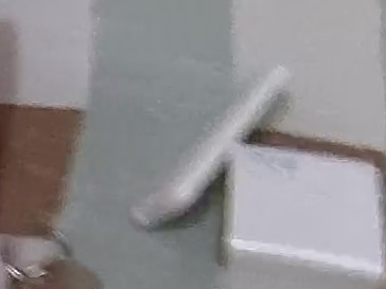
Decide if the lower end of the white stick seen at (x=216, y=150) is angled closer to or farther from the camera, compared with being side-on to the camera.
closer to the camera

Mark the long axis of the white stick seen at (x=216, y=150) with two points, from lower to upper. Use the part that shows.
(x=143, y=230) and (x=285, y=67)

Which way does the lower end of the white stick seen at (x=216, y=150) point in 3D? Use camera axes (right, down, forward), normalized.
(-0.62, 0.65, -0.43)

